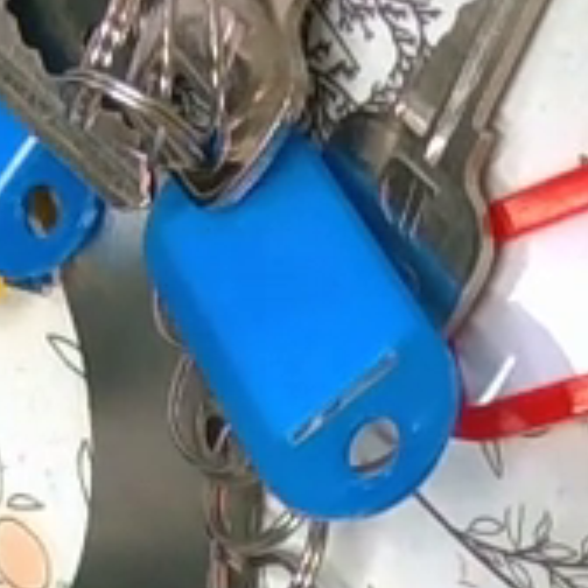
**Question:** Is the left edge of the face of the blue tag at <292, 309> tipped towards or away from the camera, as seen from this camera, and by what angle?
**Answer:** Away by 30°

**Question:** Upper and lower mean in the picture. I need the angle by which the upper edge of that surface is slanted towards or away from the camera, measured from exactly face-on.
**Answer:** Away by 25°

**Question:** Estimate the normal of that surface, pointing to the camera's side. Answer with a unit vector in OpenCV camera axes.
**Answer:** (-0.46, -0.39, -0.80)

